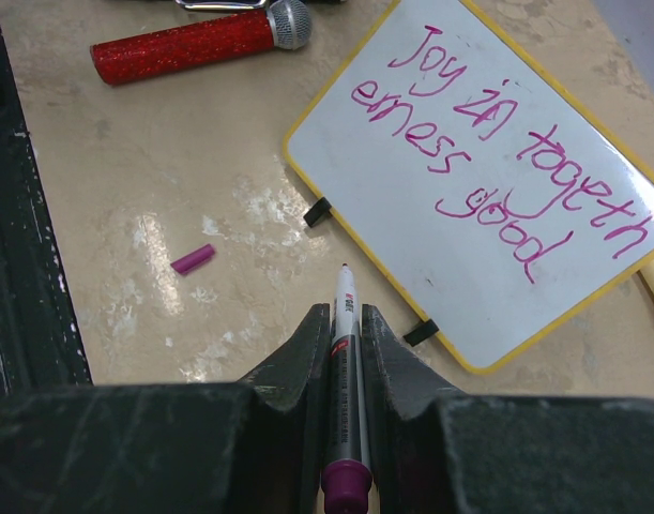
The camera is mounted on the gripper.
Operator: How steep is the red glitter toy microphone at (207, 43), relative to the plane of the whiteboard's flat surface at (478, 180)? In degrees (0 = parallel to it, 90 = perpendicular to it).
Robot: 32 degrees
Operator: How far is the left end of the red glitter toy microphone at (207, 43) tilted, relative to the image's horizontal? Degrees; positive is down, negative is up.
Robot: 12
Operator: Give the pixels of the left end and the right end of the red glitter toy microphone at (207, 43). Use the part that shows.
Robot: (95, 68) and (311, 20)
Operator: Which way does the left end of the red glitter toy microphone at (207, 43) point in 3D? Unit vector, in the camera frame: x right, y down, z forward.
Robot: [-0.96, 0.28, -0.08]
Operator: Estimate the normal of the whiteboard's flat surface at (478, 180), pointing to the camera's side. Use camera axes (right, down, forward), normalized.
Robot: [-0.45, 0.11, -0.89]
